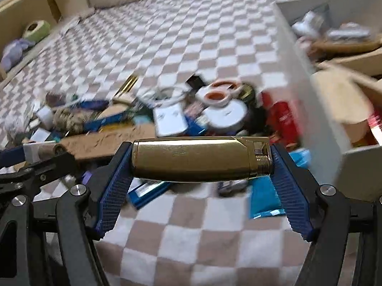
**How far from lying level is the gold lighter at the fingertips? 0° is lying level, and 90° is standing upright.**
14 deg

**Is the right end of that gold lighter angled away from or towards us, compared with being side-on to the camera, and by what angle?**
0 deg

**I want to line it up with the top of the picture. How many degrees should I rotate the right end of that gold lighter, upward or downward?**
Turn it down by 1 deg

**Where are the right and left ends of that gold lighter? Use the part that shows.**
(271, 156) and (131, 158)

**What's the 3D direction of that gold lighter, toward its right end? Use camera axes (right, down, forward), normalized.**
[1.00, -0.01, -0.05]

